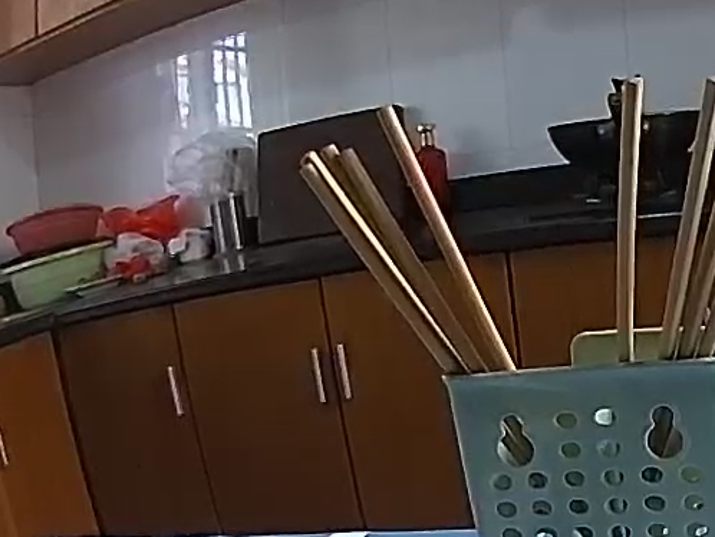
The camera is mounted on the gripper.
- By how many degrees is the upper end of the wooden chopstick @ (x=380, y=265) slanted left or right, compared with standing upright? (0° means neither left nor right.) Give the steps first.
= Ends: upper (x=304, y=155); lower (x=459, y=376)
Axis, lower to upper (right, down, forward): x=-0.58, y=-0.79, z=-0.20
Up: x=-0.15, y=-0.99, z=-0.08
Result: left by 27°
